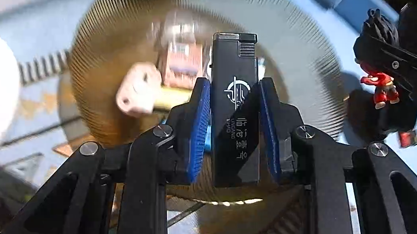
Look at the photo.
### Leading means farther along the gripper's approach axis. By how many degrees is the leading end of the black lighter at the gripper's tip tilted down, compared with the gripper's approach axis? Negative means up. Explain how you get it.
Ends: upper [232, 32]; lower [238, 186]
Axis, lower to upper (right, down, forward): x=-0.01, y=-1.00, z=0.01
Fingers: x=0.08, y=-0.61, z=0.79
Result: -52

